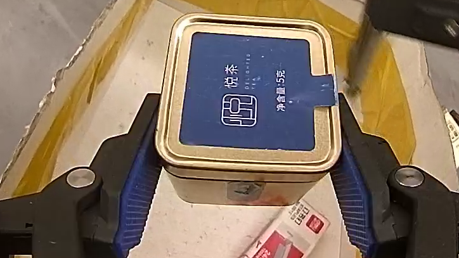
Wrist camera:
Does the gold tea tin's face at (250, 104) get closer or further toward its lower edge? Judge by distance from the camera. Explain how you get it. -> Normal (right, down, forward): (0.04, -0.34, -0.94)
Result: Closer
